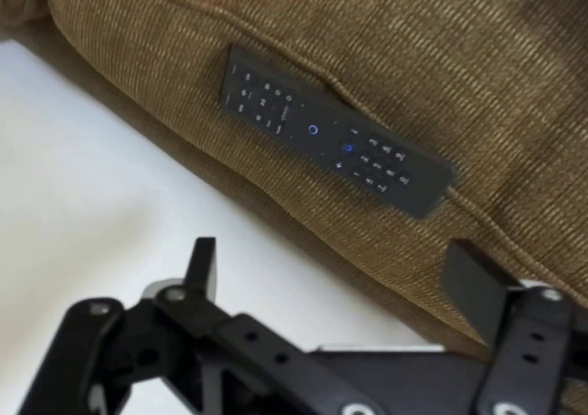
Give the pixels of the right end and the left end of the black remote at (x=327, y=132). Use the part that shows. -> (x=440, y=200) and (x=219, y=66)
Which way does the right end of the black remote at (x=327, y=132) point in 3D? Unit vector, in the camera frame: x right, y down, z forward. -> x=0.84, y=0.54, z=0.00
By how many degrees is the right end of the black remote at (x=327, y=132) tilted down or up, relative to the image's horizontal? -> Down by 31 degrees.
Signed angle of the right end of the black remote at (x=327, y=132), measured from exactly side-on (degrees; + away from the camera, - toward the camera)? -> -2
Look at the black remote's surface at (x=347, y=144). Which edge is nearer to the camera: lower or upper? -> The upper edge.
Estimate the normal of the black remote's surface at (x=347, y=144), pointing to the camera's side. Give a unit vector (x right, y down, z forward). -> x=-0.35, y=0.55, z=-0.76
